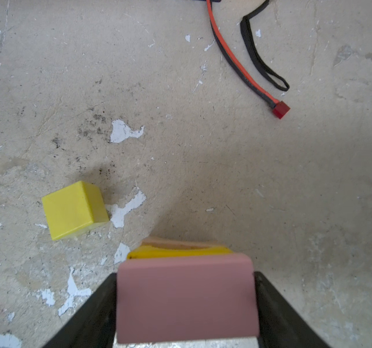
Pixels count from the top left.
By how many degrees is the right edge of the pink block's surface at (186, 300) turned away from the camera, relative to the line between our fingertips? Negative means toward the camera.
2

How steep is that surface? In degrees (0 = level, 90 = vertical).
2 degrees

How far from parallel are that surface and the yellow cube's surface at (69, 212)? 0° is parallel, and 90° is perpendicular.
3 degrees

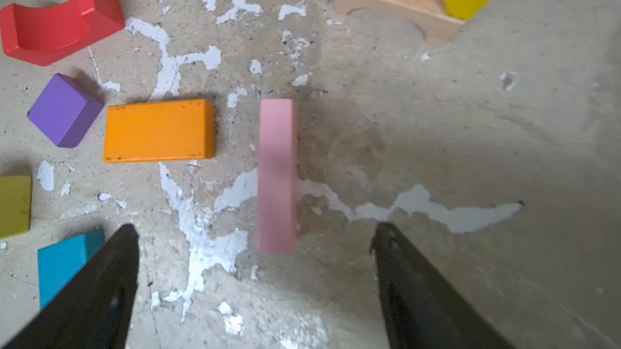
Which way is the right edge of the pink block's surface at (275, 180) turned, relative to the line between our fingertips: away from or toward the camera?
toward the camera

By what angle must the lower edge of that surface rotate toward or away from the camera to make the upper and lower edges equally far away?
turn it toward the camera by 3 degrees

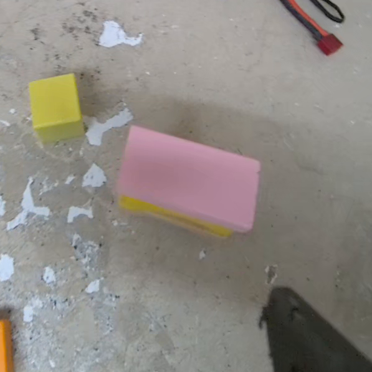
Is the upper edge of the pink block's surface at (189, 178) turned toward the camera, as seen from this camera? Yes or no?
no

